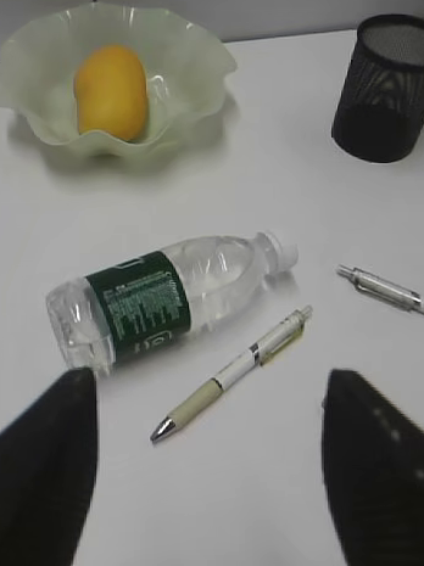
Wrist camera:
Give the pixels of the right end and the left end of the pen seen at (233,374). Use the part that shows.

(313,309) and (150,441)

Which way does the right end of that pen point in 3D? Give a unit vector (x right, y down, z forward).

(0.72, -0.50, 0.48)

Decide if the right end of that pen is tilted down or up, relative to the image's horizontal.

Up.

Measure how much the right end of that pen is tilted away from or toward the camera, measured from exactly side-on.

26 deg away.

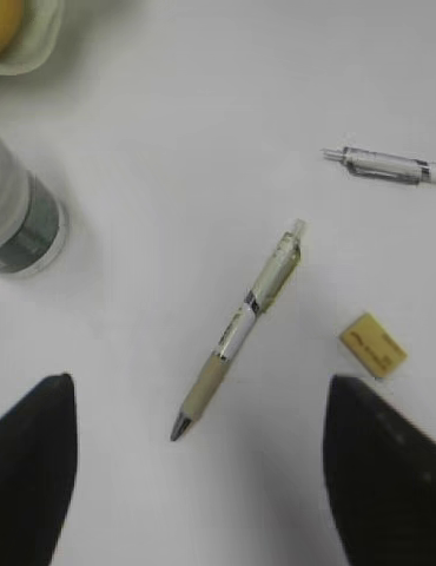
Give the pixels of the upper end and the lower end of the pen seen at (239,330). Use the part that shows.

(306,223) and (172,440)

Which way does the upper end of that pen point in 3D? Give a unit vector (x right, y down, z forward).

(0.53, -0.84, 0.14)

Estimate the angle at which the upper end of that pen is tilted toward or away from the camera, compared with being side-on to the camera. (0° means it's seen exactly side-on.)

6 deg away.

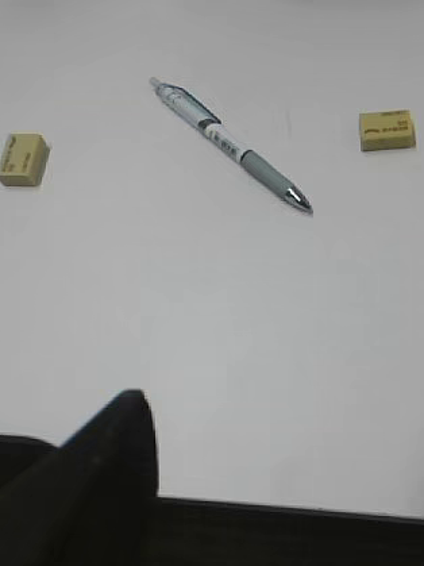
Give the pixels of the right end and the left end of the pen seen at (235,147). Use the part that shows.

(311,213) and (153,77)

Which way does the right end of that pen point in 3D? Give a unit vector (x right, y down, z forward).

(0.63, 0.62, -0.47)

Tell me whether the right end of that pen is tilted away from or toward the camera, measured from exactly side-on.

Toward.

